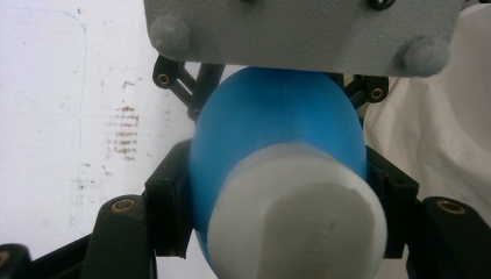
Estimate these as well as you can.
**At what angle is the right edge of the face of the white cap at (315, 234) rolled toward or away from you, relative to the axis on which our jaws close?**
3° away

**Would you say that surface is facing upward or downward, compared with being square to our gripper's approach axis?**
up

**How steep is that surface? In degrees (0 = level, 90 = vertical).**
7°

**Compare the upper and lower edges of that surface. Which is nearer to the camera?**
upper

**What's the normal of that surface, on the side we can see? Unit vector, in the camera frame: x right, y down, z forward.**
x=0.06, y=0.17, z=-0.98

